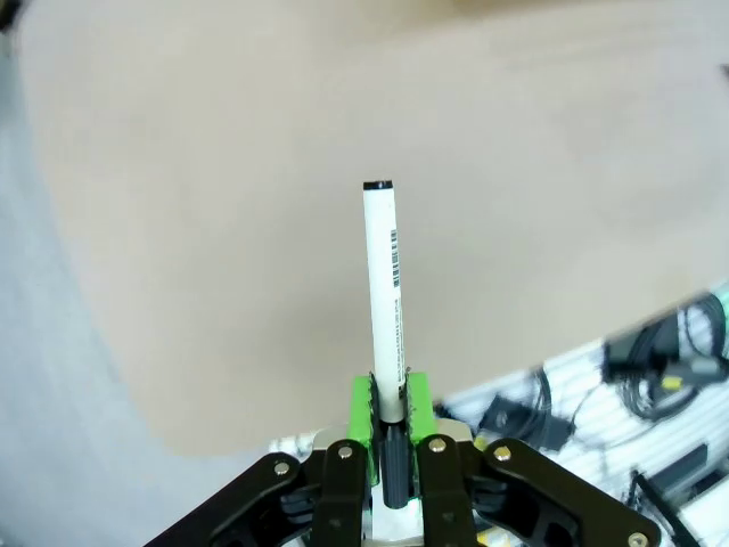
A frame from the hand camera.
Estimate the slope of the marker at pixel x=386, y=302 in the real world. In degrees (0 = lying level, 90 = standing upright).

3°

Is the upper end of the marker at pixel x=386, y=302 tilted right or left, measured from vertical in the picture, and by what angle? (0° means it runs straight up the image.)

left by 3°

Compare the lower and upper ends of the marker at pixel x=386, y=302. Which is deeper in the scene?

lower

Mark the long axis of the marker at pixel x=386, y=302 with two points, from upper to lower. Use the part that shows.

x=378, y=181 and x=392, y=423

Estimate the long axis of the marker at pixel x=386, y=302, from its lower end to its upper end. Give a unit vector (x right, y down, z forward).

(-0.07, -0.96, -0.28)

